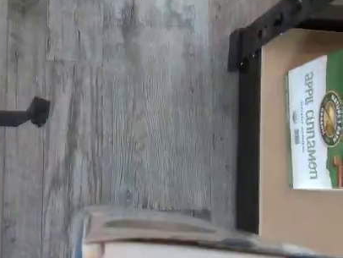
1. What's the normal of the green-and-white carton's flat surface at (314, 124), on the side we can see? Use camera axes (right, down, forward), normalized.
[-0.97, 0.00, -0.26]
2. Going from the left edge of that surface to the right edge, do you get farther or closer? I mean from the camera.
closer
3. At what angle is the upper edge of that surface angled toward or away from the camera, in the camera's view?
0°
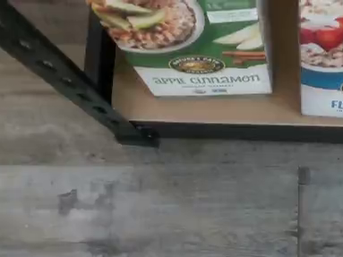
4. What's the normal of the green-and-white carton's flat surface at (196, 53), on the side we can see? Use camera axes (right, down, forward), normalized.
[-0.04, 0.95, -0.32]
